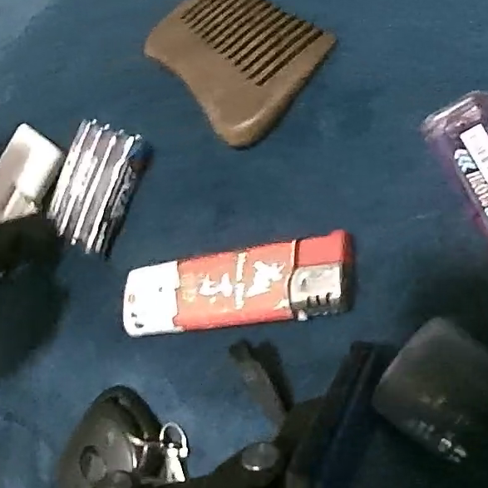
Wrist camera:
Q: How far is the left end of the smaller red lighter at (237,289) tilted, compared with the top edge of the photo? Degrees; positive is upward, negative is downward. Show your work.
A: Ends: left (121,307); right (355,269)
Result: -9
